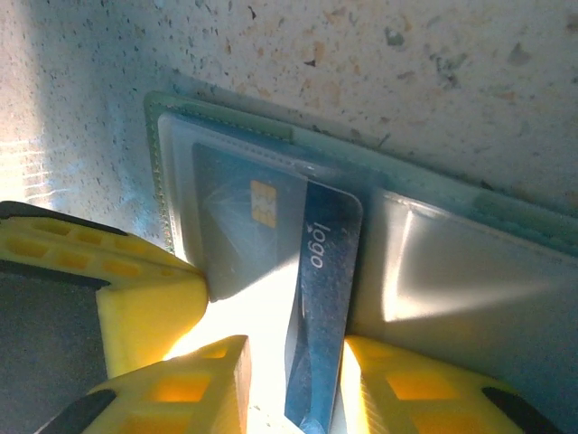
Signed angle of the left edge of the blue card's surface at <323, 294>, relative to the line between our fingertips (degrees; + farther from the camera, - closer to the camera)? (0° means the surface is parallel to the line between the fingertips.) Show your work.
Normal (right, down, forward): x=-0.64, y=0.29, z=-0.71
Line between the fingertips: x=1.00, y=-0.01, z=-0.01
Result: 39
